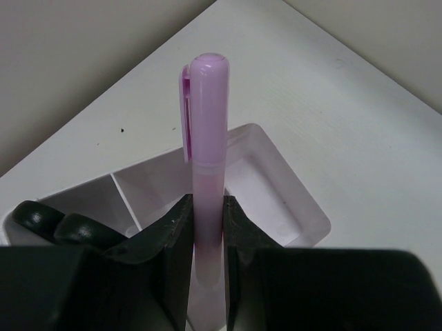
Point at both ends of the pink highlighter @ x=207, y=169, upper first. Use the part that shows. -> x=205, y=53 and x=209, y=286
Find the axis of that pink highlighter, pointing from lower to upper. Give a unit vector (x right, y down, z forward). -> [0.01, -0.83, -0.56]
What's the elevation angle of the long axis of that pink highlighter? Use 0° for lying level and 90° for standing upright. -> 50 degrees
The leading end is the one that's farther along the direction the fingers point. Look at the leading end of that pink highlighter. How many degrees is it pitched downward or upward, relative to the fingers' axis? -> up by 74 degrees
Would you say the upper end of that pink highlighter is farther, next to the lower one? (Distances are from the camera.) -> nope
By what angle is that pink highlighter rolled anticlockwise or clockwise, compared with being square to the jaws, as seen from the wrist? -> 0 degrees
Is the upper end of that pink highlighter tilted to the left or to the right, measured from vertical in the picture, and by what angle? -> left by 1 degree
